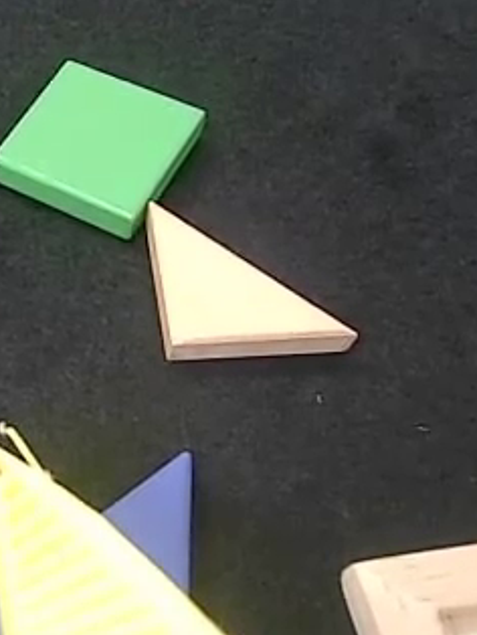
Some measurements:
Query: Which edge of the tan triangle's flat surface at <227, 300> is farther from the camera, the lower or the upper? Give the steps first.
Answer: Normal (right, down, forward): x=0.21, y=-0.47, z=-0.86
Result: upper
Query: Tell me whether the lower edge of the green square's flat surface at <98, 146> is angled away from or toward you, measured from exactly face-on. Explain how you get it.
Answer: Normal (right, down, forward): x=0.18, y=-0.50, z=-0.85
Result: toward
